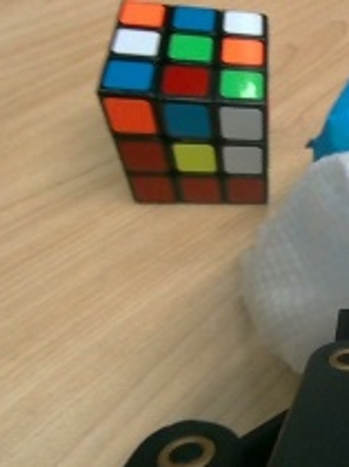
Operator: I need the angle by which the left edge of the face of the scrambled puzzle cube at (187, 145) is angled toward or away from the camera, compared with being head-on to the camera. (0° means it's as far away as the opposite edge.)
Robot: away from the camera by 9°
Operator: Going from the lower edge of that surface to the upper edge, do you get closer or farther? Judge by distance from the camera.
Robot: closer
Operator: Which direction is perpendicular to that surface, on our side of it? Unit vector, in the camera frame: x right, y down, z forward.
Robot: [-0.10, 0.80, -0.59]
